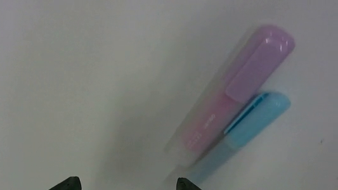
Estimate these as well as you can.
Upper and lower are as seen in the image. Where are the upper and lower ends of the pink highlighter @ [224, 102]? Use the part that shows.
[282, 29] and [177, 161]
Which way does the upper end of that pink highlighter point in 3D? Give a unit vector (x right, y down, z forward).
(0.41, -0.74, -0.53)
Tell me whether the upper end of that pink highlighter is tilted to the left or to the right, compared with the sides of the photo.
right
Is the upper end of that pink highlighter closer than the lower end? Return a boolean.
true
